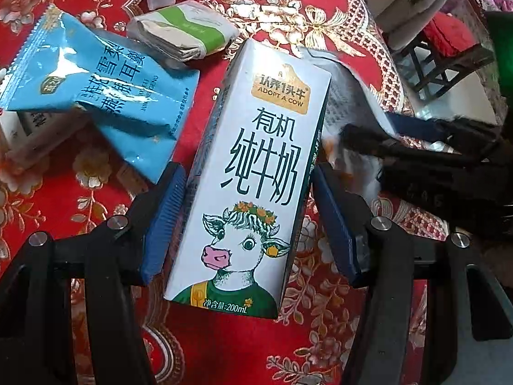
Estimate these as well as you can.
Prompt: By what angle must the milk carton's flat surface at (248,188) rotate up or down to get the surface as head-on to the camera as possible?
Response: turn it 4 degrees down

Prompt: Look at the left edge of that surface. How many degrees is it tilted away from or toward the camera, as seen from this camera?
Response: 14 degrees toward

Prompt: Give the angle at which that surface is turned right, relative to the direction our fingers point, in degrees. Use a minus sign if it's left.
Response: 17

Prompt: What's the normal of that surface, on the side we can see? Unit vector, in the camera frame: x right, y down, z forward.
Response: (0.27, -0.05, -0.96)

